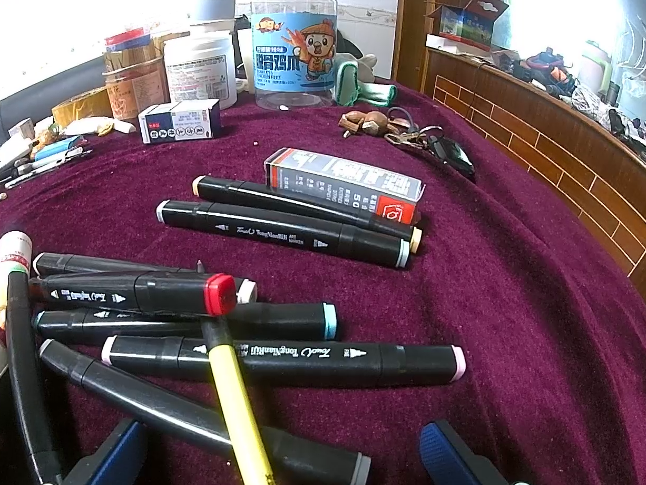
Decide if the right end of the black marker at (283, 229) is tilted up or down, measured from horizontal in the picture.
down
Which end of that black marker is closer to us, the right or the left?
the right end
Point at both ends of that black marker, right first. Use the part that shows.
(408, 256) and (156, 211)
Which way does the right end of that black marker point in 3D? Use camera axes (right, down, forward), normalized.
x=0.97, y=0.20, z=-0.12
